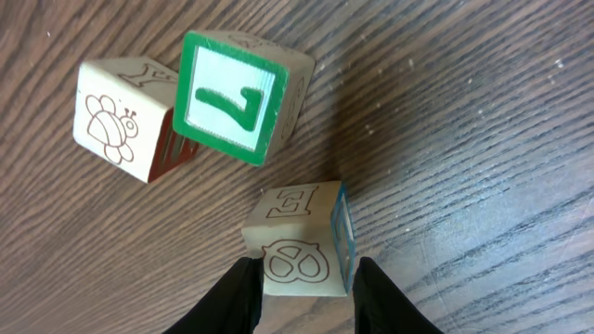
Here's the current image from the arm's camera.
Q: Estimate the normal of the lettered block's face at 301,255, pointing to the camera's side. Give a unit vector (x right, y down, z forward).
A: [-0.24, 0.29, -0.92]
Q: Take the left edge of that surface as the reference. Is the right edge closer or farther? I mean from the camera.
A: Closer
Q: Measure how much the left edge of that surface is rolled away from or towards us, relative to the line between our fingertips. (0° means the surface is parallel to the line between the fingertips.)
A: Away from us by 14 degrees
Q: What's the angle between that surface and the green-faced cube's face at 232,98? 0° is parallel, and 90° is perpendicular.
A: 5 degrees
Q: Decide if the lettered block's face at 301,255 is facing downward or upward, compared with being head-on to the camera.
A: Downward
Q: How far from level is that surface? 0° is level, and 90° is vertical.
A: 6 degrees
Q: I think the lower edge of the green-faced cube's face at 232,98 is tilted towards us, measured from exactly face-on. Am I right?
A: No
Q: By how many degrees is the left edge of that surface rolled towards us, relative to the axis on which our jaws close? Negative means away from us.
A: -15
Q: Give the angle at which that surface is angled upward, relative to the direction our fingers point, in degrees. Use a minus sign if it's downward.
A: 3
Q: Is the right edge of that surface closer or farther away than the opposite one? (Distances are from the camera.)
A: Closer
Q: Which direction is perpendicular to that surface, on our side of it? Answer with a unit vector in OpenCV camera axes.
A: [-0.26, 0.38, -0.89]
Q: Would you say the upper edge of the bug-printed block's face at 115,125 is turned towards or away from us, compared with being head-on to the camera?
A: Towards us
